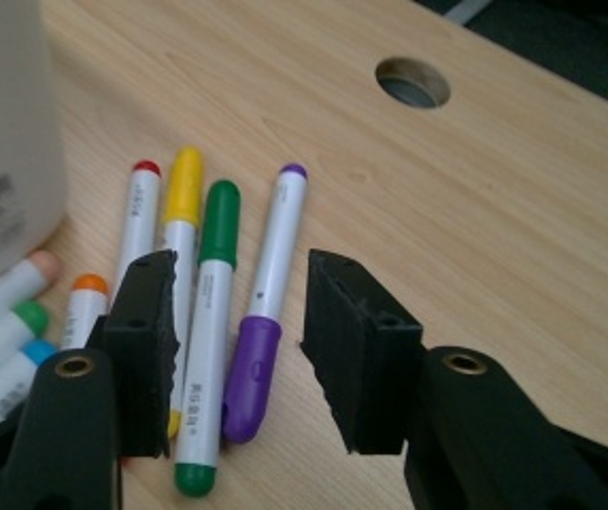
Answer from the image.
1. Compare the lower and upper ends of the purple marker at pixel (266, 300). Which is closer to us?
lower
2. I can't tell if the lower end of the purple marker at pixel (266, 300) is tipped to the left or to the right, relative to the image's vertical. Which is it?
left
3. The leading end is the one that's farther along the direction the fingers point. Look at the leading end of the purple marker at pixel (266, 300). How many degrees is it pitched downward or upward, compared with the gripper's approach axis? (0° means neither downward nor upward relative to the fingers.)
39° up
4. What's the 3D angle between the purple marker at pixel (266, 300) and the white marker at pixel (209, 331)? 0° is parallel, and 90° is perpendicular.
9°
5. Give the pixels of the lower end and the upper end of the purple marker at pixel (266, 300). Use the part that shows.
(236, 442) and (296, 164)
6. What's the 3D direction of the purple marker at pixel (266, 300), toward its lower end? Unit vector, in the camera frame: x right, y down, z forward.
(-0.14, 0.80, -0.58)
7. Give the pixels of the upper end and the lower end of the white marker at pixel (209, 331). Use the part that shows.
(227, 181) and (190, 496)
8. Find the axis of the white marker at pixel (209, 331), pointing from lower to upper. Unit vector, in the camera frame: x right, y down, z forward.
(0.01, -0.85, 0.52)
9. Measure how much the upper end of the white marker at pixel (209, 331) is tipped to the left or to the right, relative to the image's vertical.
7° right
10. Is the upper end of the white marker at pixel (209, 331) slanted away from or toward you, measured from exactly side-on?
away
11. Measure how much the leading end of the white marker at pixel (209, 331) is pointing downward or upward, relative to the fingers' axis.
42° up
